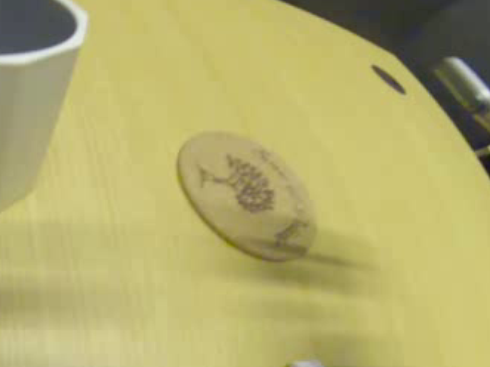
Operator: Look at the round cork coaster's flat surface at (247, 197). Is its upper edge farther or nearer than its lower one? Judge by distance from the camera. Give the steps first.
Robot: Normal (right, down, forward): (0.51, -0.58, -0.64)
Result: Farther
